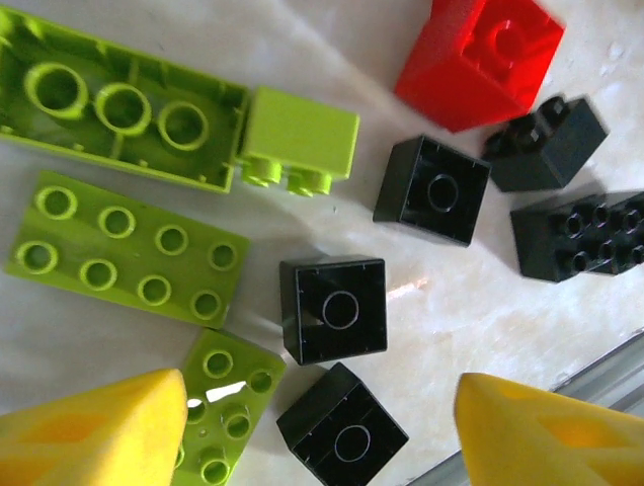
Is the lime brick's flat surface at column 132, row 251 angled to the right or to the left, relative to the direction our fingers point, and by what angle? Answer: 21° right
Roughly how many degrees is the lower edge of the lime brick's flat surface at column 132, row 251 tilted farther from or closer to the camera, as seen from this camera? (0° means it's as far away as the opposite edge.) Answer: 5° farther
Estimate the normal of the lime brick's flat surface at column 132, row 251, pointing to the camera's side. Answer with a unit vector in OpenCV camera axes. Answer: [0.34, 0.07, -0.94]
